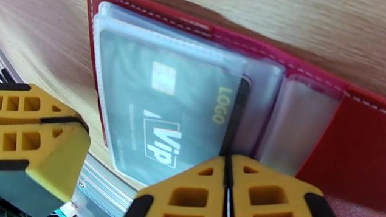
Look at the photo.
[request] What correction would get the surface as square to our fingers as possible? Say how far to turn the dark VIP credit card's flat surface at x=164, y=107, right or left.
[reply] turn it right by 17 deg
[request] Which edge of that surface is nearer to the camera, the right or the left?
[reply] right
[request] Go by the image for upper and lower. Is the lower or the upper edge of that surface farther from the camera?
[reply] lower
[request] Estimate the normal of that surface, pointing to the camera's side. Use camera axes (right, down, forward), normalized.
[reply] [-0.40, 0.56, -0.73]
